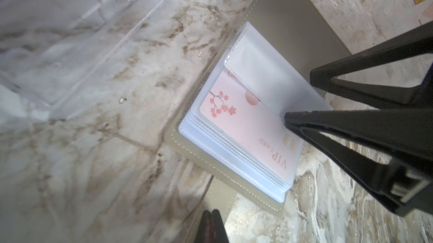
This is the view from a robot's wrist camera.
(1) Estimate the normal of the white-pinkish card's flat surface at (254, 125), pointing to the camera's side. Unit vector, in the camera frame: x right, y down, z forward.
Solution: [0.42, -0.23, -0.88]
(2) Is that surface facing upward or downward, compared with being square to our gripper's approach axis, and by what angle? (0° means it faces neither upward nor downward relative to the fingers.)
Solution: 38 degrees up.
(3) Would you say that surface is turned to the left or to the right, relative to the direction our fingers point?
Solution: Right.
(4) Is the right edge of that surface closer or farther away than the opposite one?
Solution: Farther away.
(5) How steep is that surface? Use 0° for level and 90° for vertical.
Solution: 0 degrees.
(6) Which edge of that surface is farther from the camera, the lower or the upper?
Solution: Upper.
